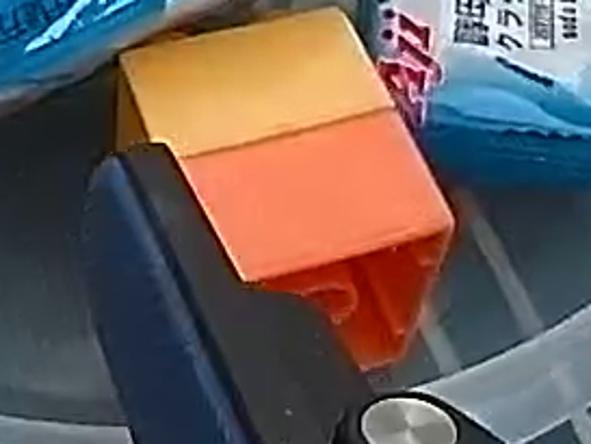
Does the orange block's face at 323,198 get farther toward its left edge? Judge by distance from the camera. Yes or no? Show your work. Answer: Normal (right, down, forward): (0.12, -0.56, -0.82)
Result: No.
